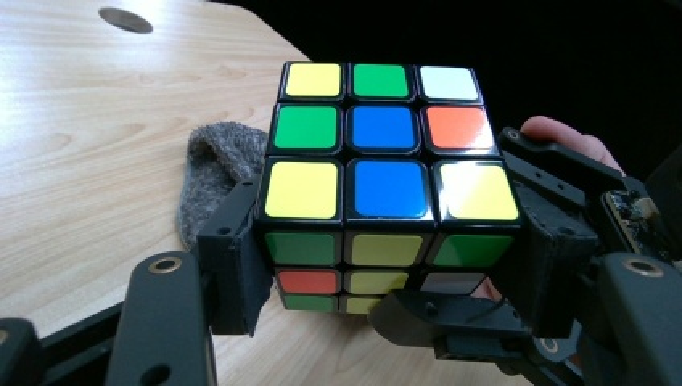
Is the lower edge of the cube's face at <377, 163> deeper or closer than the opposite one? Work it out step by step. Normal (right, down, forward): [-0.02, -0.53, -0.85]
Result: Closer.
